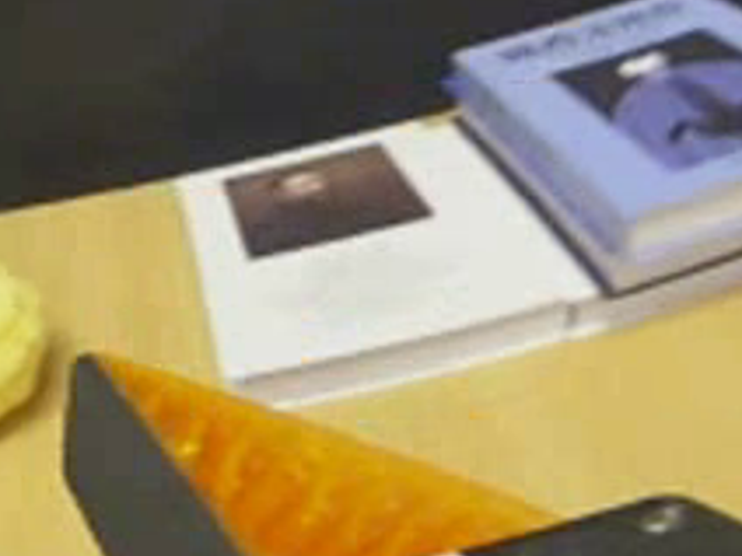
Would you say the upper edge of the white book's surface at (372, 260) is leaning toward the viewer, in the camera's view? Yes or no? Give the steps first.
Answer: Normal (right, down, forward): (-0.17, -0.82, -0.55)
Result: no
